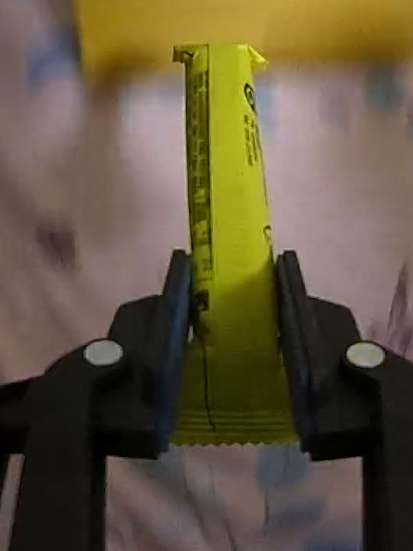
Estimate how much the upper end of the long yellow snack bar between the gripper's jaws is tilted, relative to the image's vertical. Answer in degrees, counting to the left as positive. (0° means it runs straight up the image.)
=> 4
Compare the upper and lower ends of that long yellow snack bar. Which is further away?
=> Upper.
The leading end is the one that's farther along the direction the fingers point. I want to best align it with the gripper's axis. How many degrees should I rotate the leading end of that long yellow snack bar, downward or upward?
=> Turn it down by 35 deg.
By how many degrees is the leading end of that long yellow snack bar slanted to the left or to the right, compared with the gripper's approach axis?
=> Left by 4 deg.
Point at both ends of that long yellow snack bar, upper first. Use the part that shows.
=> (215, 46) and (242, 446)
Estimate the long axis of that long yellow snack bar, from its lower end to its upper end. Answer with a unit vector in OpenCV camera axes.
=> x=-0.04, y=-0.91, z=0.41
